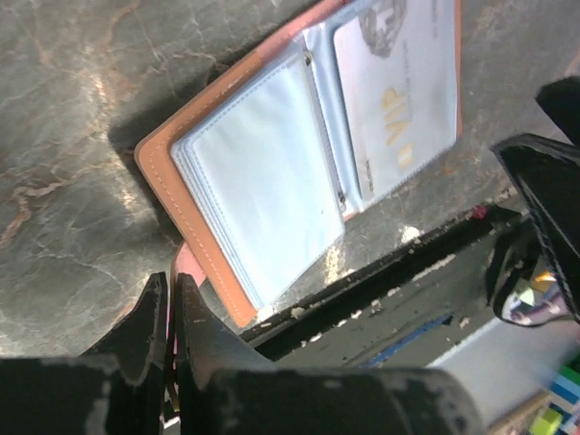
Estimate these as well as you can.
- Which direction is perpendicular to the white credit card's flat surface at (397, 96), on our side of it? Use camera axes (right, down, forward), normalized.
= x=0.66, y=0.36, z=-0.66
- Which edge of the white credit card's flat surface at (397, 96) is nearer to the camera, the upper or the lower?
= The upper edge
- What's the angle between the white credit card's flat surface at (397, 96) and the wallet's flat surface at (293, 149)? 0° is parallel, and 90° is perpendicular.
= 2 deg
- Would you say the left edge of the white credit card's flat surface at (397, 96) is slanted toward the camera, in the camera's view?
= Yes
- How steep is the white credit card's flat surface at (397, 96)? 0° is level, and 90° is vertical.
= 2 deg
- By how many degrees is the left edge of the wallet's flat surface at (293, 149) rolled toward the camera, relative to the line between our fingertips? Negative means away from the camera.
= 28
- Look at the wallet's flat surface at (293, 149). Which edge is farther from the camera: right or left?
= The right edge
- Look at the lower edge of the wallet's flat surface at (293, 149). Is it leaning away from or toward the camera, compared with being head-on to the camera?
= Away from the camera
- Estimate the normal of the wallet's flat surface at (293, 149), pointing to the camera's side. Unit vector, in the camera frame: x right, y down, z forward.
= x=0.67, y=0.33, z=-0.66
